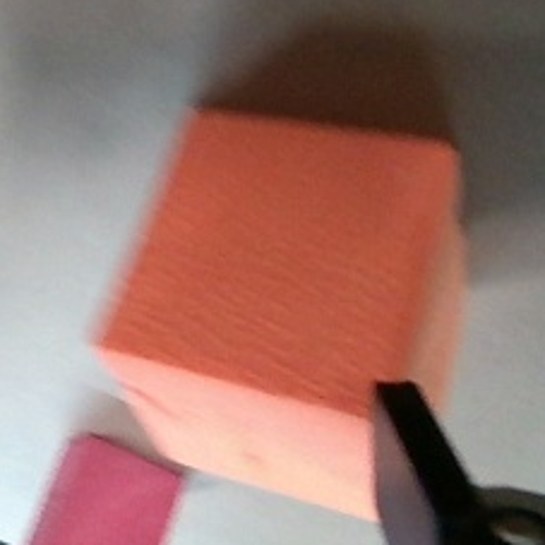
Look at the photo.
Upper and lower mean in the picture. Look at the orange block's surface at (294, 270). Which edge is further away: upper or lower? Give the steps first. Normal (right, down, forward): x=-0.19, y=-0.46, z=-0.87
Result: the upper edge
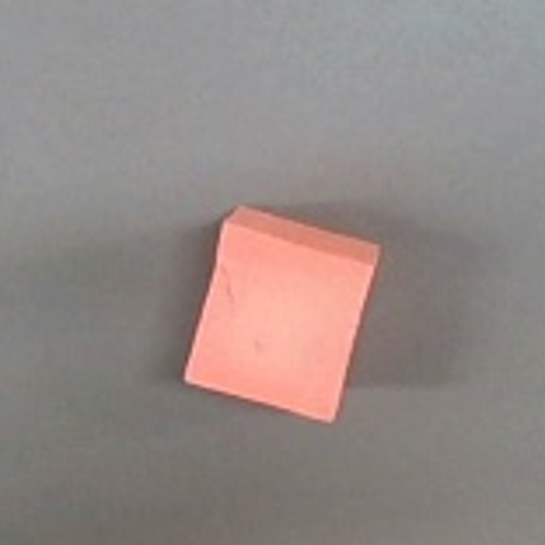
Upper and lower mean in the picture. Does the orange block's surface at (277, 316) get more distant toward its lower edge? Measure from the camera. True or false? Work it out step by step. Normal (right, down, forward): x=-0.14, y=0.15, z=-0.98
Result: true
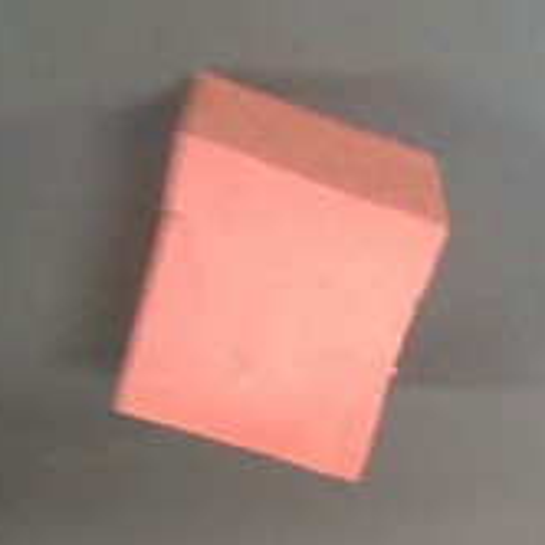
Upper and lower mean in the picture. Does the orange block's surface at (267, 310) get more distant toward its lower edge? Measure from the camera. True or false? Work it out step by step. Normal (right, down, forward): x=-0.08, y=0.26, z=-0.96
Result: true
